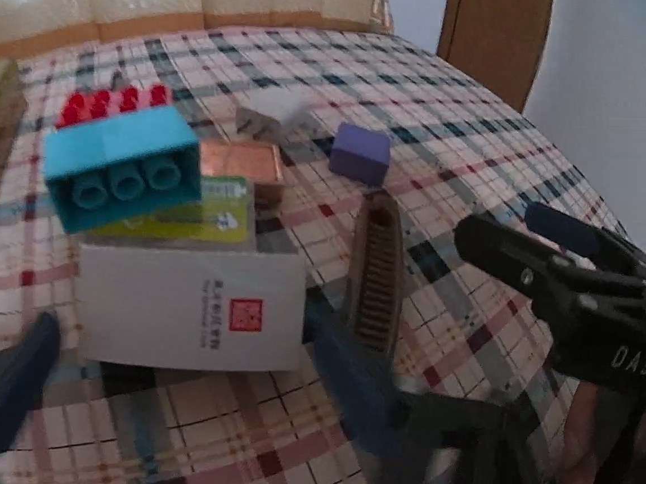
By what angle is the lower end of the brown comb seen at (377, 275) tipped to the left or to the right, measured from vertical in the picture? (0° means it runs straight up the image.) 2 deg left.
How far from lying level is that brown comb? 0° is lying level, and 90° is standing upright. 0 deg.
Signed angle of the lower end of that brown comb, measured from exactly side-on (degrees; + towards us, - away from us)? 41
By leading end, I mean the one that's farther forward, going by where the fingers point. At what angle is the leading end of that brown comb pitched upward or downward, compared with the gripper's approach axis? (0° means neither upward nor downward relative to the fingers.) 33 deg up.
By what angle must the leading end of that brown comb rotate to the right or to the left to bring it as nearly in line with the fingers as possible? Turn it 26 deg left.
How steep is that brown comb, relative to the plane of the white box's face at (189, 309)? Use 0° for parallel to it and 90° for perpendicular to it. 36 deg.
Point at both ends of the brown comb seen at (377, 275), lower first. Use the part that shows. (370, 361) and (375, 188)
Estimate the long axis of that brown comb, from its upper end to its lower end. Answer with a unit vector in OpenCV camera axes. [-0.11, 0.73, -0.68]
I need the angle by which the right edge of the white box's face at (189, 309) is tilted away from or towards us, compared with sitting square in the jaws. 3 deg towards.
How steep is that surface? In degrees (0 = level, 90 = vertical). 38 deg.
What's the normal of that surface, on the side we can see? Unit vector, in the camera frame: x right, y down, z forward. [0.35, -0.02, -0.94]
